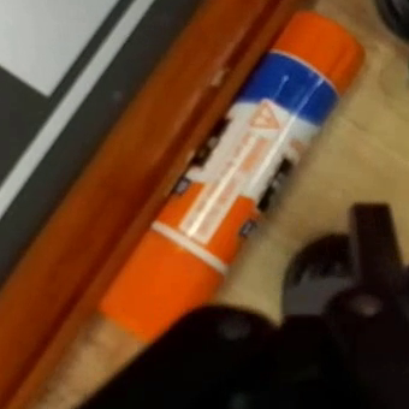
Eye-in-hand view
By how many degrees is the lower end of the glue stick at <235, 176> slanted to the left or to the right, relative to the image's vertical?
33° left
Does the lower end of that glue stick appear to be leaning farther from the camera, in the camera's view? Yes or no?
no
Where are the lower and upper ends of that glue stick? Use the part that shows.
<133, 334> and <335, 22>
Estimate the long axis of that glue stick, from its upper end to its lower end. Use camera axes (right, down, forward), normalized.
[-0.54, 0.84, -0.11]
